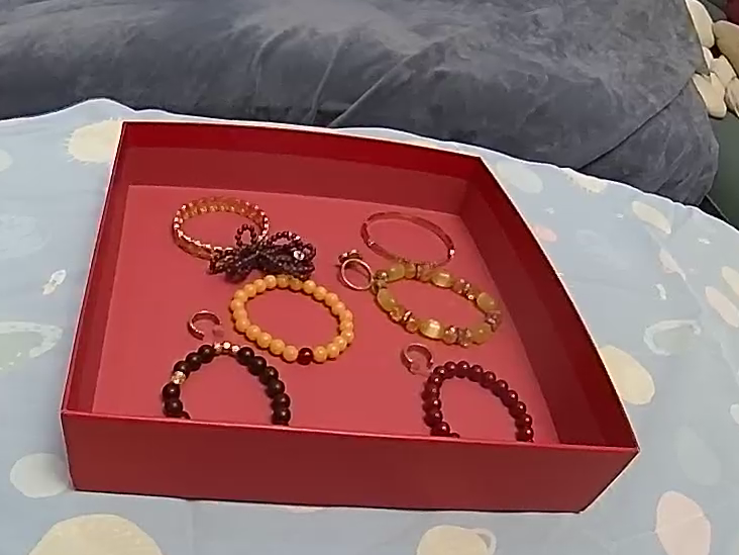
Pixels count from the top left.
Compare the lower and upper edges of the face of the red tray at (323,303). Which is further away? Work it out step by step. Normal (right, down, forward): x=0.24, y=-0.77, z=-0.59
Result: Upper
